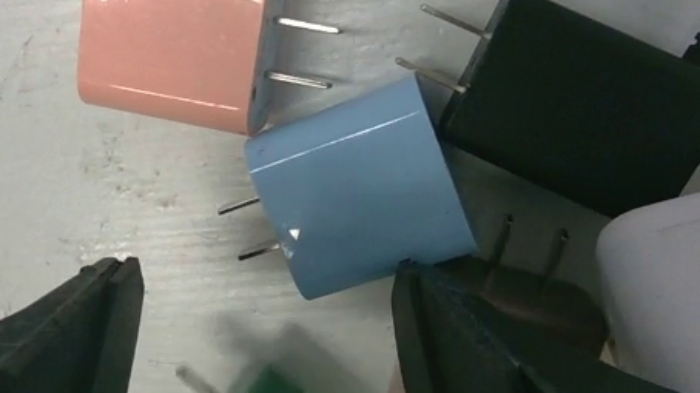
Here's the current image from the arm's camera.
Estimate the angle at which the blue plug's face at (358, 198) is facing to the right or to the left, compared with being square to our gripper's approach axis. left by 13°
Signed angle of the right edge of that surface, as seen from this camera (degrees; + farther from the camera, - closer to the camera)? -4
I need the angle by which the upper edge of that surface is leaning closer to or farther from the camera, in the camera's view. closer by 15°
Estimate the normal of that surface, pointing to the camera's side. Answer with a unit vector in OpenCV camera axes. [-0.08, 0.25, -0.96]
